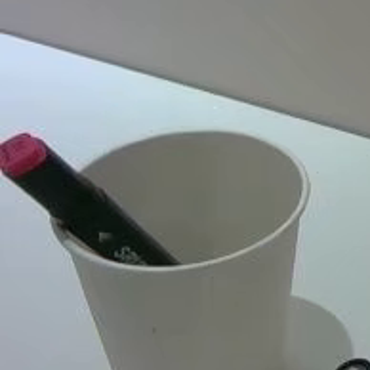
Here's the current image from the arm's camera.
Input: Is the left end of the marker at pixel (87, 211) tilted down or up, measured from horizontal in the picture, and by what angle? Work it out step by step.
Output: Ends: left (2, 142); right (165, 274)
Result: 39° up
